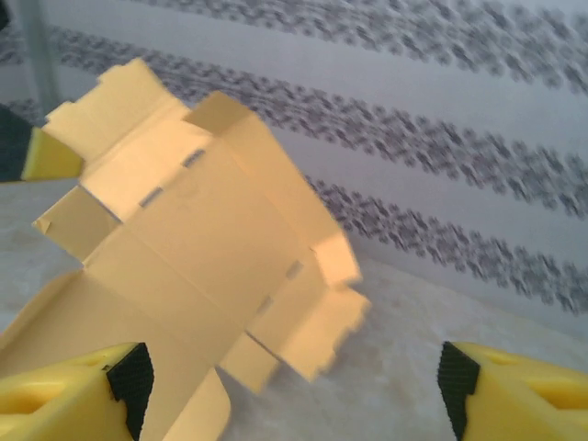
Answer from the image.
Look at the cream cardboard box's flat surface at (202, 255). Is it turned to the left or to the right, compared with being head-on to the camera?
Right
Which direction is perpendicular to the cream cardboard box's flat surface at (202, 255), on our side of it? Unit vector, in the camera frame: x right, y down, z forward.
(0.55, 0.03, -0.83)
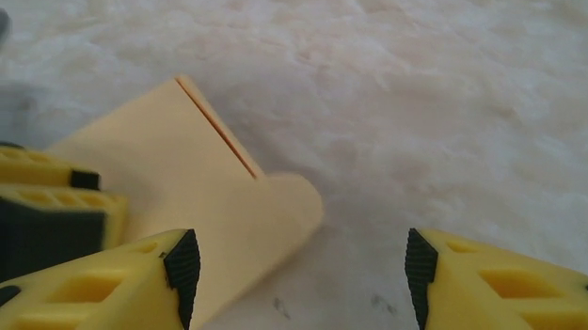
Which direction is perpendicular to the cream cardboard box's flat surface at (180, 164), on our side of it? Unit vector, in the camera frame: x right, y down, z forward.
(-0.15, -0.44, -0.88)
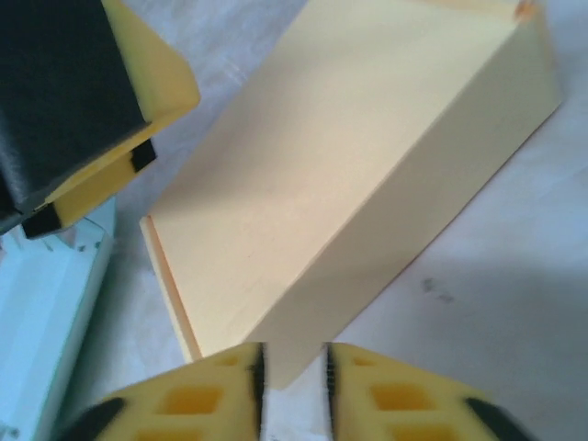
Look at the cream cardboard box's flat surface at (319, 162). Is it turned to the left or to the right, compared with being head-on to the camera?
Left
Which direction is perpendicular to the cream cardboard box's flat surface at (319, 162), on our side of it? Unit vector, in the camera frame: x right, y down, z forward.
(-0.61, -0.34, -0.72)
